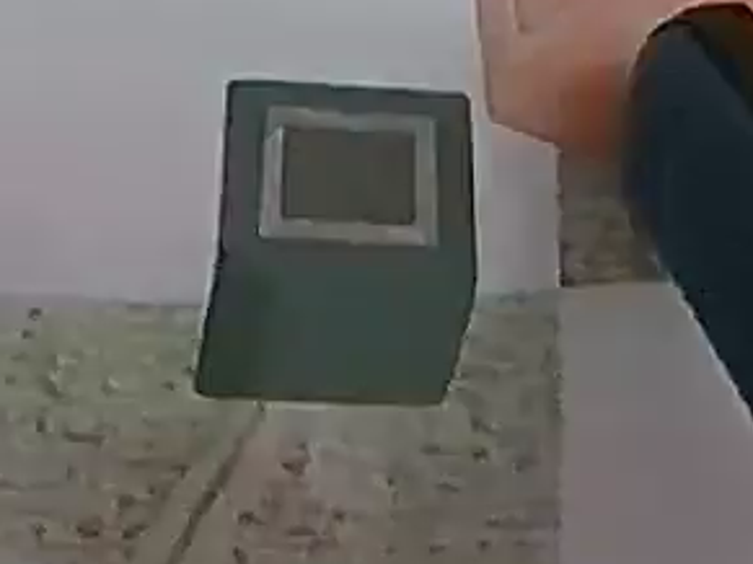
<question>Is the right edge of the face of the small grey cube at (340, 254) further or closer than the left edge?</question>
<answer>Further</answer>
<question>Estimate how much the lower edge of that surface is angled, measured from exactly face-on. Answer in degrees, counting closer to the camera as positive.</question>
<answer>3</answer>
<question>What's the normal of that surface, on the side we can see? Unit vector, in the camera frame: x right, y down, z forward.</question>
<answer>[0.22, -0.04, -0.97]</answer>
